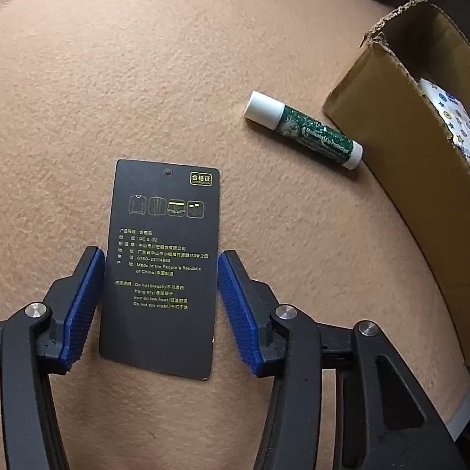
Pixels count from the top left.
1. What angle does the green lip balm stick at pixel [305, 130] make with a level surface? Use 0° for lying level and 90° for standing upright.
0°
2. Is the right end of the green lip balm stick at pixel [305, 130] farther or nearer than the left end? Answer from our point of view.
Farther
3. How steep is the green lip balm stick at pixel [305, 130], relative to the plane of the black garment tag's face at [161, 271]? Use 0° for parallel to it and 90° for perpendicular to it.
1°
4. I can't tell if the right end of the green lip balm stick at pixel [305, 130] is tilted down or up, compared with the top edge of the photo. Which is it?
Down
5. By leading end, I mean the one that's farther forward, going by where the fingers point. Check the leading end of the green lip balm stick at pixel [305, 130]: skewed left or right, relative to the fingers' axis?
Left
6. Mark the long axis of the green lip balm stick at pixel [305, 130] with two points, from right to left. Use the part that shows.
[361, 161] and [247, 103]
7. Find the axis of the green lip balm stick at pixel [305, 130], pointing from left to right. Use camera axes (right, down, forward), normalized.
[0.90, 0.40, 0.17]
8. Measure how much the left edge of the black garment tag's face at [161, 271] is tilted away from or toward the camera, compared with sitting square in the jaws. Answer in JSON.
{"direction": "toward", "degrees": 1}
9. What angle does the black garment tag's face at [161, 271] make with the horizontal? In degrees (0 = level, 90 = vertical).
1°
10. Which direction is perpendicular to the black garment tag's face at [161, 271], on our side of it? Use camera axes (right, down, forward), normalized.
[0.27, -0.16, -0.95]
